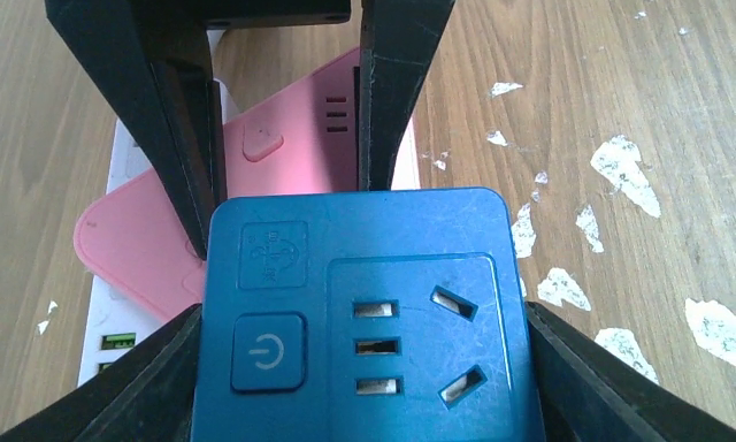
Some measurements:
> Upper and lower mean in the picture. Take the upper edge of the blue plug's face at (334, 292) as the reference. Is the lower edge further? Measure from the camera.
no
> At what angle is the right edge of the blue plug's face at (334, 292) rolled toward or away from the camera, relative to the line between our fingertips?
0 degrees
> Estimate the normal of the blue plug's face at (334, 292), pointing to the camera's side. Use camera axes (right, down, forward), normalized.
(-0.01, -0.29, -0.96)
